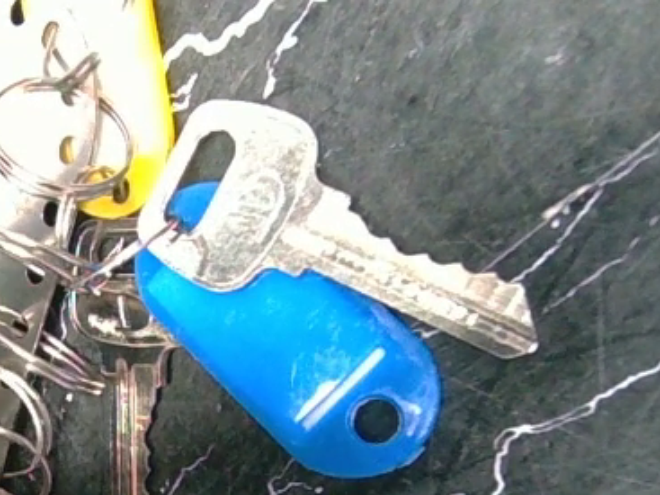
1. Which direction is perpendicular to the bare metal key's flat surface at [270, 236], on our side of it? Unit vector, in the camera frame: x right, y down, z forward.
x=-0.15, y=-0.19, z=-0.97
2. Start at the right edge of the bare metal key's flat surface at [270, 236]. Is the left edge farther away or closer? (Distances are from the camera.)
farther away
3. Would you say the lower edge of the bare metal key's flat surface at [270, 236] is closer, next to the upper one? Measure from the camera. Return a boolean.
true
